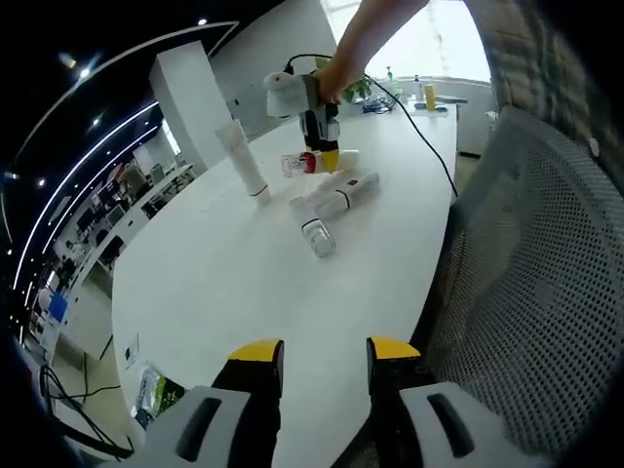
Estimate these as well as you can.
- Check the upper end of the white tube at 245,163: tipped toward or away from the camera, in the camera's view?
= toward the camera
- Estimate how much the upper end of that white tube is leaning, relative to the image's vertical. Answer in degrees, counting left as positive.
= 27
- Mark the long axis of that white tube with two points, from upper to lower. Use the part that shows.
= 225,124 and 265,203
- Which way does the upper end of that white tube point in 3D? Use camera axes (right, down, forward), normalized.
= x=-0.34, y=-0.73, z=-0.59
